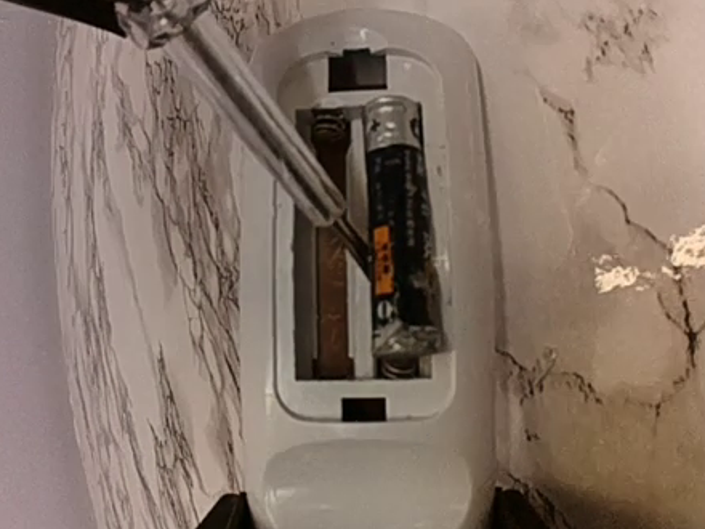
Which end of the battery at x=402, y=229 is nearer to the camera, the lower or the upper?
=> lower
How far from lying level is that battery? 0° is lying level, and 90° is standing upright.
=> 9 degrees
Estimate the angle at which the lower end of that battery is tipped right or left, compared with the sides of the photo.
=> right by 4 degrees
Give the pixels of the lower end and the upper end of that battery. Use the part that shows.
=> x=411, y=363 and x=391, y=95
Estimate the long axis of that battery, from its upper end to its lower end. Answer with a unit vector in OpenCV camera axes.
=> x=0.05, y=0.97, z=-0.24
